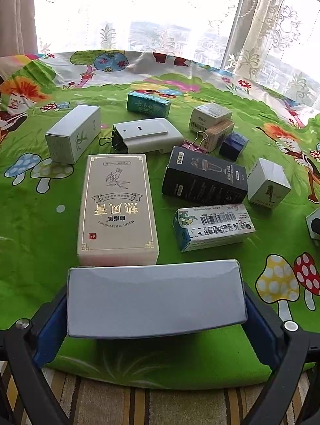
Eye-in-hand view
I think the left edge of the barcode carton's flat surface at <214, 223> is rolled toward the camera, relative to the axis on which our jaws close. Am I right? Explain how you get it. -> Normal (right, down, forward): x=0.19, y=-0.55, z=-0.82
Line between the fingertips: x=1.00, y=0.01, z=0.03
Result: yes
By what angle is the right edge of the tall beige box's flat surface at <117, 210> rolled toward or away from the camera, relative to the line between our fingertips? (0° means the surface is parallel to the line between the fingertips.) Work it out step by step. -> Normal (right, down, forward): x=0.14, y=-0.58, z=-0.81
Line between the fingertips: x=1.00, y=0.01, z=0.03
Result: 6° away
